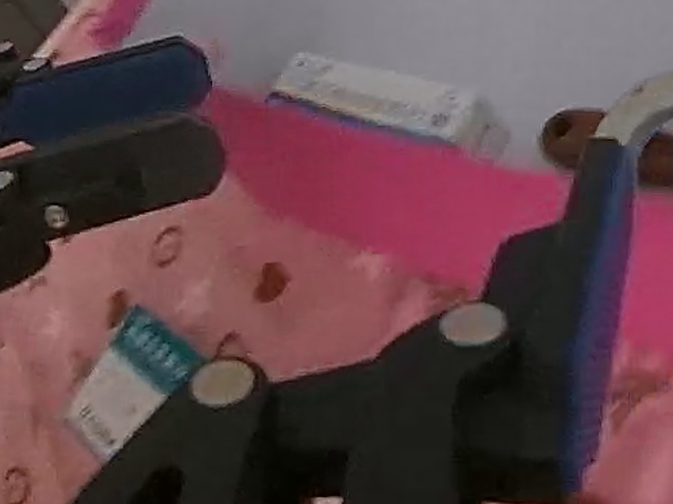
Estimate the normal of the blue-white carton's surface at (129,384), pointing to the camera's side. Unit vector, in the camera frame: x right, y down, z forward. (-0.55, -0.48, -0.69)
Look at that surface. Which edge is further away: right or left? The left edge
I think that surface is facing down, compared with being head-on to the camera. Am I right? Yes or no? No
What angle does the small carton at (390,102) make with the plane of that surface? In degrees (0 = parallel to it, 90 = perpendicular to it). 1°
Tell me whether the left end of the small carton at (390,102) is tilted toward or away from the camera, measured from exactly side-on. Away from the camera
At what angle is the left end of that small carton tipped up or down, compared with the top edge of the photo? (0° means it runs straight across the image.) Up by 15°
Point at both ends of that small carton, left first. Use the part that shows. (274,69) and (508,131)
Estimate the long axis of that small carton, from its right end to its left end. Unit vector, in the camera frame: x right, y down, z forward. (-0.67, -0.28, 0.69)
